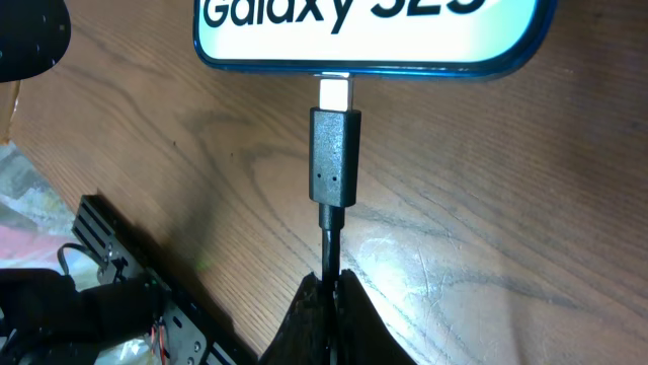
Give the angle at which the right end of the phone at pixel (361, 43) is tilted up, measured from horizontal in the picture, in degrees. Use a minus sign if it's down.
1

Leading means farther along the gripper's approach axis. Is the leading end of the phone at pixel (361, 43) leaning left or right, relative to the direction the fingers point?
left

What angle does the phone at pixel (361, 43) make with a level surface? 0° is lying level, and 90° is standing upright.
5 degrees

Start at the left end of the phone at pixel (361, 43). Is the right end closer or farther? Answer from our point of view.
closer

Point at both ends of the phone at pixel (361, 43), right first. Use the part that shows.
(547, 42) and (194, 46)

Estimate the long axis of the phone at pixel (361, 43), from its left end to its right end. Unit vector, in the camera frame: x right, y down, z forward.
x=0.90, y=0.16, z=-0.40

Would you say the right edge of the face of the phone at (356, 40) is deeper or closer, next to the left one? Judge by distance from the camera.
closer

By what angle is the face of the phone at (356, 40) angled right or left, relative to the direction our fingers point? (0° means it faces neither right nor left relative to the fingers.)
left by 26 degrees

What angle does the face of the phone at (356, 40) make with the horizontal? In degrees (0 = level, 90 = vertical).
11 degrees

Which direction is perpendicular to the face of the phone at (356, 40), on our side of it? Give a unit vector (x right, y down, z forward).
x=-0.43, y=0.16, z=-0.89

